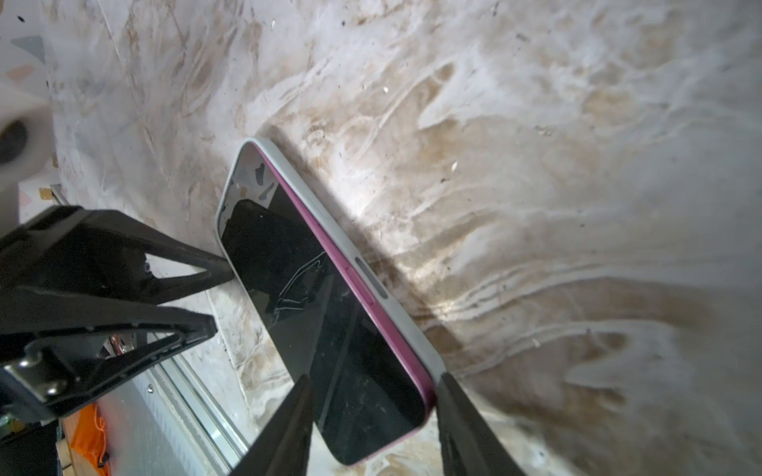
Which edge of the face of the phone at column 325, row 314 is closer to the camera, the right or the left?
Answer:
the right edge
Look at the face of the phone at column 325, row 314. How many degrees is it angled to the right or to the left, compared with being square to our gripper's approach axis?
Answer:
to the left by 40 degrees
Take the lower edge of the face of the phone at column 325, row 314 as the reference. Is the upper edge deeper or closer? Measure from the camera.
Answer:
closer
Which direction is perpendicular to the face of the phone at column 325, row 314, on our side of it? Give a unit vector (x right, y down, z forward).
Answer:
x=-0.60, y=0.15, z=-0.79
